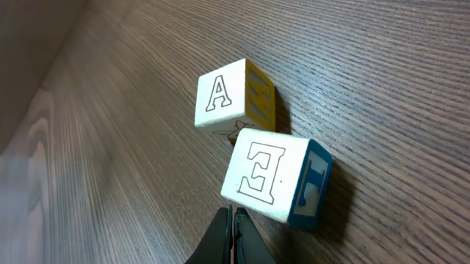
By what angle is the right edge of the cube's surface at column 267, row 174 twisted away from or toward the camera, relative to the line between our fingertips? 36 deg toward the camera
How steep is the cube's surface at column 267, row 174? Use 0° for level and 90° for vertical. 0 deg
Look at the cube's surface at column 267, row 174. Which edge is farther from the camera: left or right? the left edge
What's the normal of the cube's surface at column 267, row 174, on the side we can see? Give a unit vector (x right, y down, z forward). x=-0.58, y=-0.29, z=-0.76
